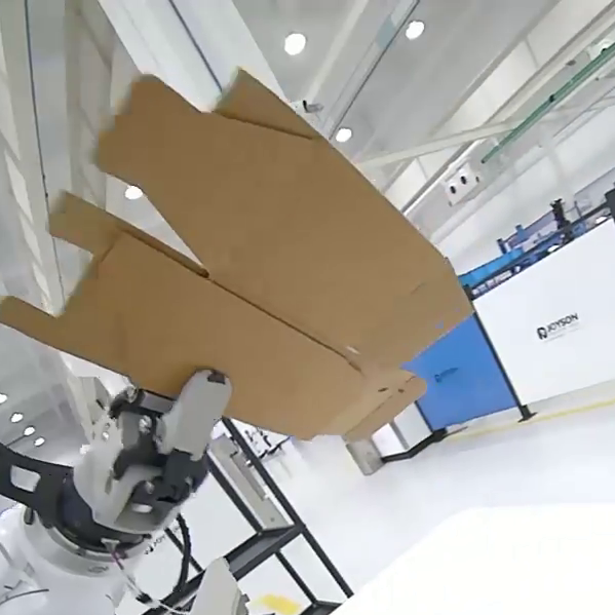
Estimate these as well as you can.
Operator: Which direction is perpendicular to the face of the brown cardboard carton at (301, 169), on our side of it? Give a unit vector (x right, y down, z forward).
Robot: [0.18, 0.57, -0.80]
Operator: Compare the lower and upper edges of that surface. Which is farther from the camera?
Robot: lower
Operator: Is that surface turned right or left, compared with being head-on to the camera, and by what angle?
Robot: right by 10°
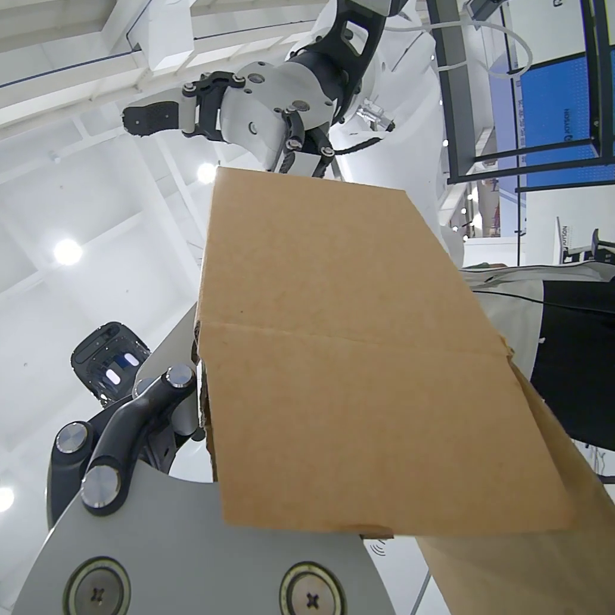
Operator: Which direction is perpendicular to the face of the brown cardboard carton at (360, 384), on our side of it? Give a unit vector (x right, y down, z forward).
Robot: [0.28, -0.56, -0.78]
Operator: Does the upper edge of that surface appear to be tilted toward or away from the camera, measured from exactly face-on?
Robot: away
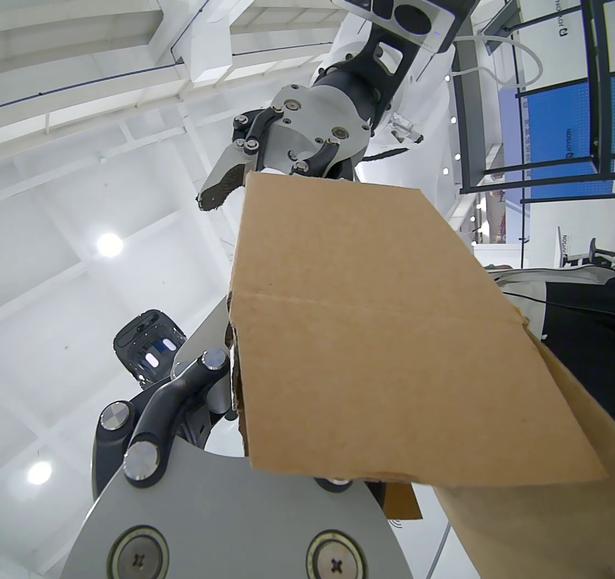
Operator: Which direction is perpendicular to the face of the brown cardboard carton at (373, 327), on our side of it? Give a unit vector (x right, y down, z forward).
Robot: [0.20, -0.66, -0.72]
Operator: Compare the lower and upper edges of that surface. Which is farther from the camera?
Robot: upper
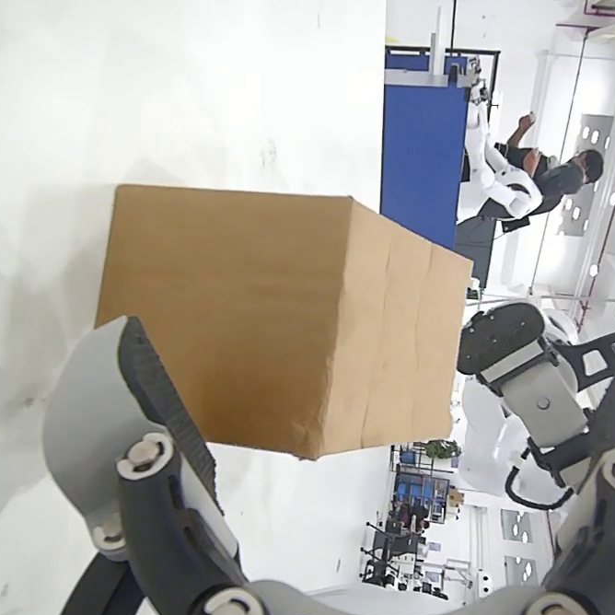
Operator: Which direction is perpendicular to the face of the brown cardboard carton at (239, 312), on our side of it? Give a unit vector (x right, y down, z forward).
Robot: [-0.26, -0.10, -0.96]
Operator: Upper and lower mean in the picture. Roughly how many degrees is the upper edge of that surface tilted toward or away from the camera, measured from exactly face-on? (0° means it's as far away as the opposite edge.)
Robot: away by 5°
